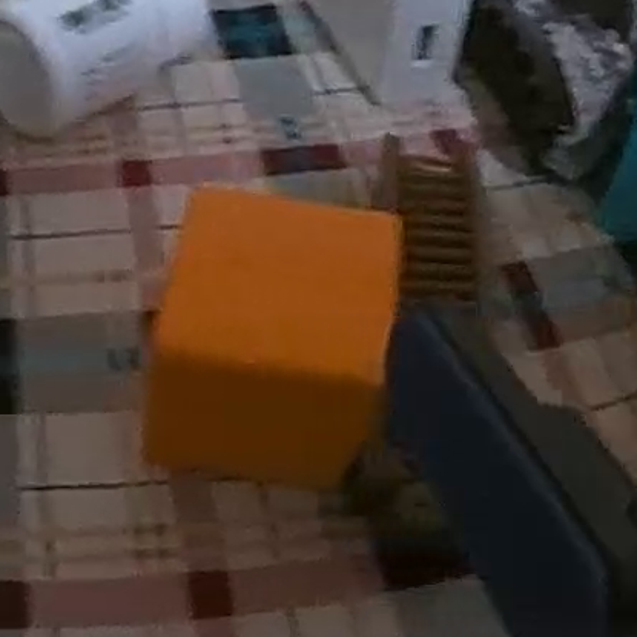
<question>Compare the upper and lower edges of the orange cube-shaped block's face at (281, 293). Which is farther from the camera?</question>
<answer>The upper edge.</answer>
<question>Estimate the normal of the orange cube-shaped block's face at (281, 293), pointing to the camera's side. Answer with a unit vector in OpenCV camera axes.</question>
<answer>(0.18, -0.57, -0.80)</answer>
